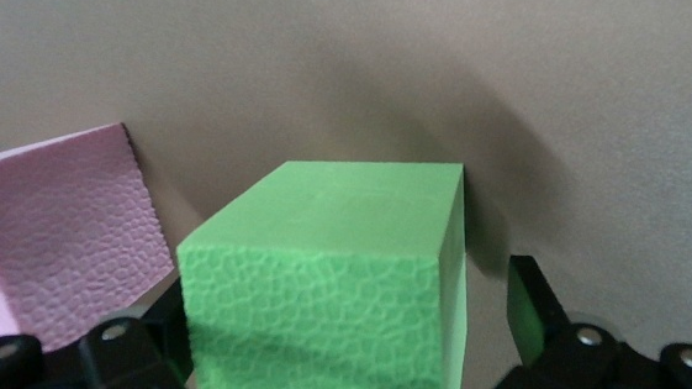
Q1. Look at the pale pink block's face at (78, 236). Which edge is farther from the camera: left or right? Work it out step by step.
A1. Normal (right, down, forward): [0.91, -0.17, -0.37]
Result: Right

